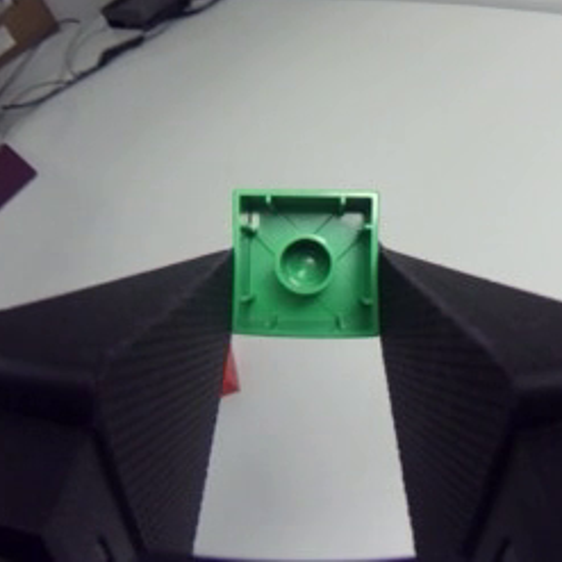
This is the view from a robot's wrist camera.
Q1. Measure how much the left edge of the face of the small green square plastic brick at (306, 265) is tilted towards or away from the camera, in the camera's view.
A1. 4 degrees away from the camera

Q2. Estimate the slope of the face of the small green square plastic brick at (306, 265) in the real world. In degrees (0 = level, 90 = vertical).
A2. 47 degrees

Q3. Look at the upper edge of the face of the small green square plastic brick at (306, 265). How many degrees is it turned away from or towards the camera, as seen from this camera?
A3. 6 degrees towards the camera

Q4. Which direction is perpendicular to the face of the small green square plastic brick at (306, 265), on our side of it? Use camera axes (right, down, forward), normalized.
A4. [-0.11, 0.13, -0.98]

